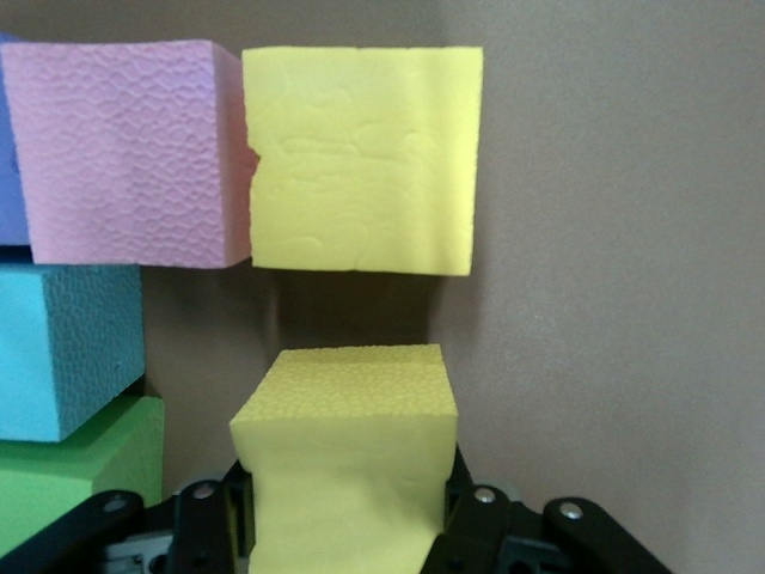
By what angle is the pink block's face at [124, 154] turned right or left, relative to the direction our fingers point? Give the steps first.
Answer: Normal (right, down, forward): x=-0.08, y=0.19, z=-0.98
Fingers: x=0.01, y=-0.08, z=1.00
Result: 4 degrees left.
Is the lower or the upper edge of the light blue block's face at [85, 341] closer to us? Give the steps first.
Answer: Normal (right, down, forward): x=1.00, y=0.08, z=0.00
Result: The upper edge.
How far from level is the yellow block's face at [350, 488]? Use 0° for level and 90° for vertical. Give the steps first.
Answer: Normal (right, down, forward): x=-0.01, y=0.21, z=-0.98
Up: x=-0.10, y=0.21, z=-0.97
Result: 5 degrees.
